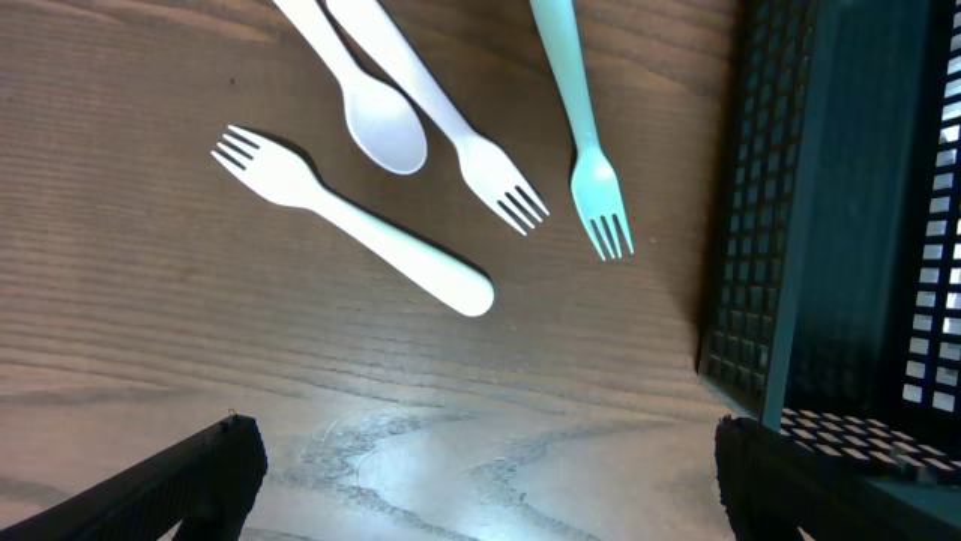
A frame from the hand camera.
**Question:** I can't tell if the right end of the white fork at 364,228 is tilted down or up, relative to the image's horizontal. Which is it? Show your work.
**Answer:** Ends: right 490,306; left 220,139
Result: down

